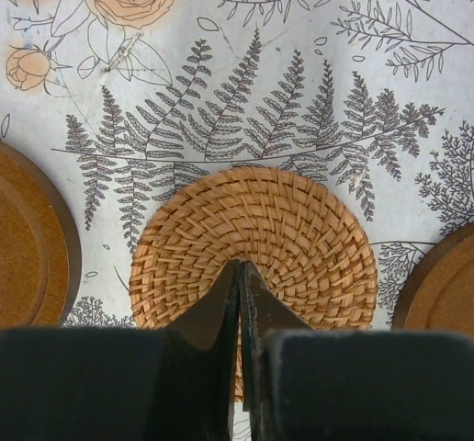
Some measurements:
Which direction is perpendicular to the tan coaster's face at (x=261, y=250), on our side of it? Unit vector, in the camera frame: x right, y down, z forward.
(-0.05, 0.15, -0.99)
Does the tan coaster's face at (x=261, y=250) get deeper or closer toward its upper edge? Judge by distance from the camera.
Closer
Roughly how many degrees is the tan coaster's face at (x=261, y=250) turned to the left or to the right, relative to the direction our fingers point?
To the left by 2°
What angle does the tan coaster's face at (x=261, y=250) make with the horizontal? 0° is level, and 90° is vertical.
1°
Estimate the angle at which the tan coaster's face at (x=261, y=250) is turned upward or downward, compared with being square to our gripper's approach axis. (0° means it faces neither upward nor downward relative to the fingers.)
Upward by 41°
